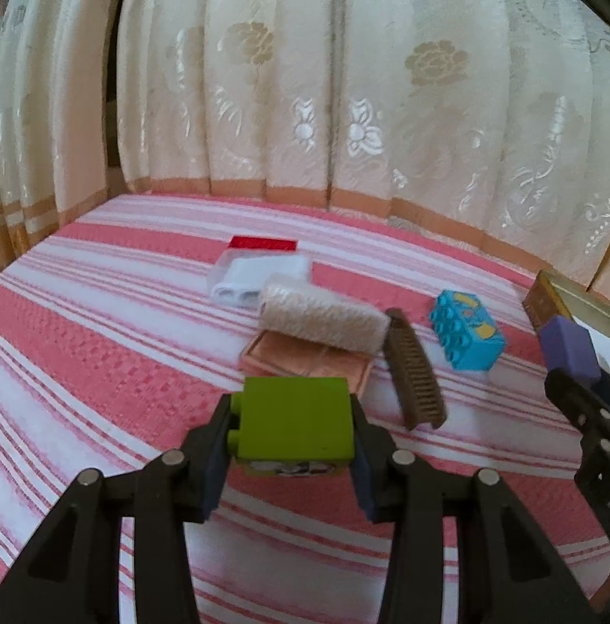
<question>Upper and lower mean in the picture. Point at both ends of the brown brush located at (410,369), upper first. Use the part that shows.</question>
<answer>(390,308) and (428,431)</answer>
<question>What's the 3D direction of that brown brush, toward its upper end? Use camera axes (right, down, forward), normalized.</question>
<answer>x=-0.03, y=-0.64, z=0.76</answer>
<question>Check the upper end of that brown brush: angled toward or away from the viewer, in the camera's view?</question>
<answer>Away.</answer>
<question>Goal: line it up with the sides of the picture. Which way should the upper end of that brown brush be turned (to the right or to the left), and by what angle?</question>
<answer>Turn it 17 deg right.</answer>
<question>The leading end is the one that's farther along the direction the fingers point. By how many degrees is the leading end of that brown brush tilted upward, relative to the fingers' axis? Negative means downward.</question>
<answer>28</answer>
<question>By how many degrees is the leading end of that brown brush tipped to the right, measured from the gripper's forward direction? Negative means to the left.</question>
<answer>1</answer>
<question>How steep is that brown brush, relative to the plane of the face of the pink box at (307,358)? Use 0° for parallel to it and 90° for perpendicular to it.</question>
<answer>2 deg.</answer>
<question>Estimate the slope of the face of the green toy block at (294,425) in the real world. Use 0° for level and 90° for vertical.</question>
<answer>11 deg.</answer>
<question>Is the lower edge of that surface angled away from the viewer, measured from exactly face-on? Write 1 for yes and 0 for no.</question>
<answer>0</answer>
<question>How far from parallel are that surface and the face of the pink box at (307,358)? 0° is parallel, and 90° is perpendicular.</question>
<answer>10 deg.</answer>
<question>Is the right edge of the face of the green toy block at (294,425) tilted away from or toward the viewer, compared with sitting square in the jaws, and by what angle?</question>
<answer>2 deg toward.</answer>
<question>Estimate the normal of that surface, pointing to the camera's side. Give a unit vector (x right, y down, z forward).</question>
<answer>x=0.02, y=-0.66, z=-0.75</answer>
